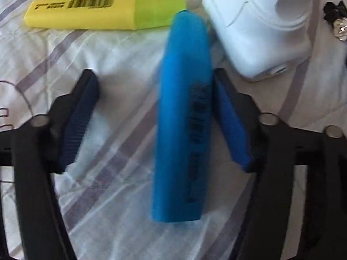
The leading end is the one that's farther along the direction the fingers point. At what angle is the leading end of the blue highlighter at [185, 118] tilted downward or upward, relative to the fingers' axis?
Up by 39°.
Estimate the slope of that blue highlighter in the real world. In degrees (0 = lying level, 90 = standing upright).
6°.
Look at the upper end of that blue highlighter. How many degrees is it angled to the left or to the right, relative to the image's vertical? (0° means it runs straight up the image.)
Right by 3°.
